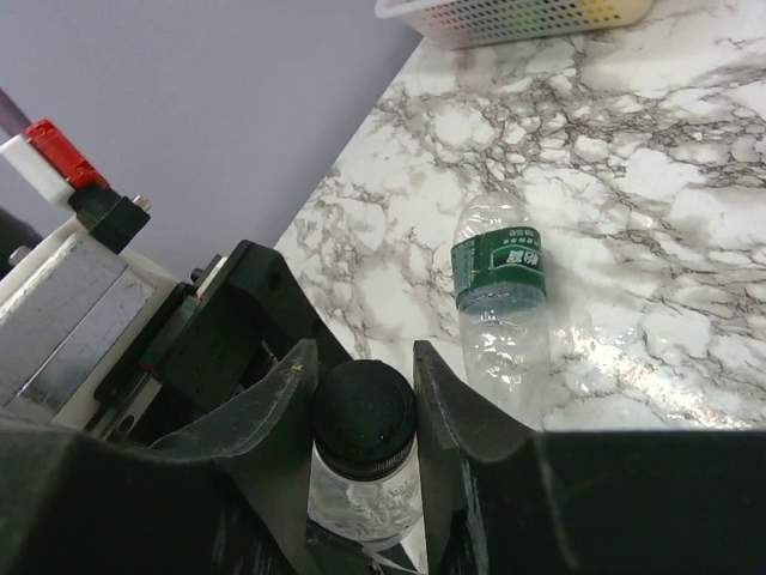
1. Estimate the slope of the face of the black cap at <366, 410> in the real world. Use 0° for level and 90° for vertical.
38 deg
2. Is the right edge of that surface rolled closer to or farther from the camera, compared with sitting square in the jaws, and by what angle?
Closer to the camera by 1 deg
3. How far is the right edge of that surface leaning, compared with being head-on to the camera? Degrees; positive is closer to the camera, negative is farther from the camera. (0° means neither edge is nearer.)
4
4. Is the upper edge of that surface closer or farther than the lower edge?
Farther
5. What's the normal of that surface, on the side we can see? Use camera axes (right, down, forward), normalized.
(-0.04, -0.56, -0.83)
